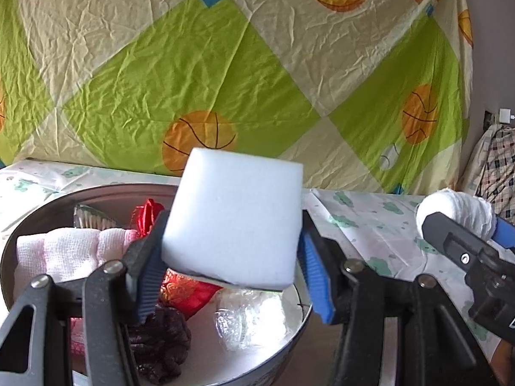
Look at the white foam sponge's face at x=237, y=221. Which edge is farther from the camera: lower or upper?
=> Upper.
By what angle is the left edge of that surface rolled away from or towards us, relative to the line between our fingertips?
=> Towards by 2 degrees.
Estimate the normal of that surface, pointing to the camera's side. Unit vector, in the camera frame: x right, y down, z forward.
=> (0.13, -0.45, -0.89)
